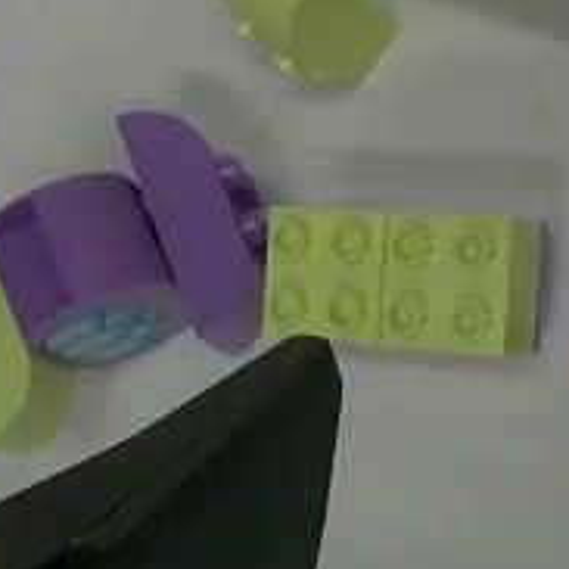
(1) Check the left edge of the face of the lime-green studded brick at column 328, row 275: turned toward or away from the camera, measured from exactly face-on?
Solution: Away.
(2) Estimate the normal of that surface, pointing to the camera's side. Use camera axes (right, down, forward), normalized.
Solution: [-0.54, 0.00, -0.84]
